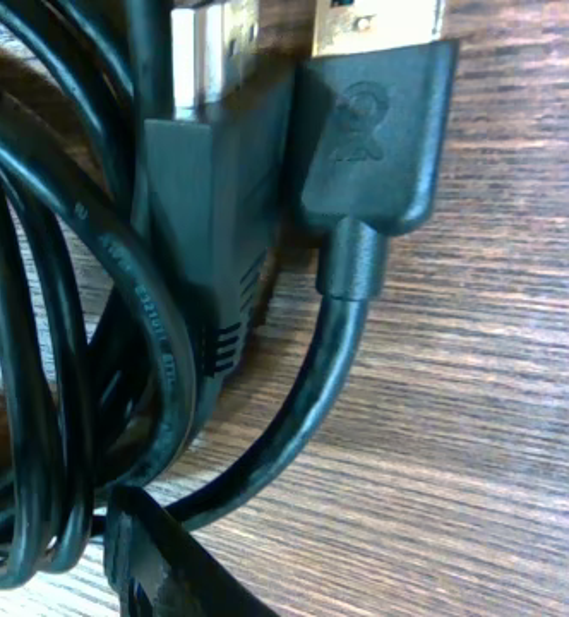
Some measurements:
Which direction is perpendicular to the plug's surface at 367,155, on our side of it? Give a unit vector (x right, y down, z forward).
(-0.18, 0.35, -0.92)

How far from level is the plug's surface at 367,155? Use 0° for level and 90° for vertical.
7 degrees

